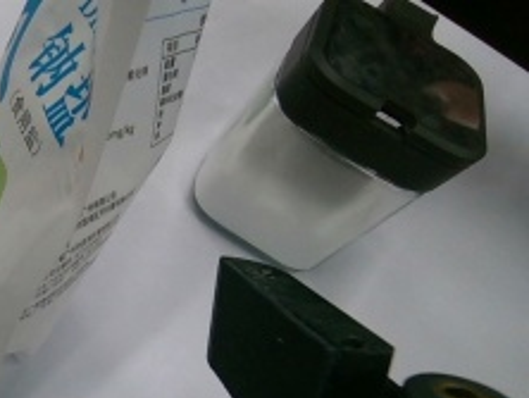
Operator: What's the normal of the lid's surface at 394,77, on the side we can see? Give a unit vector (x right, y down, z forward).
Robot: (0.55, -0.57, -0.61)
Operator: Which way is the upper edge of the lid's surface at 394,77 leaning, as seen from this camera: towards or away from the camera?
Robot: away
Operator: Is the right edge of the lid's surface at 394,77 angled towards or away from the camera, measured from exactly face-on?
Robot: away
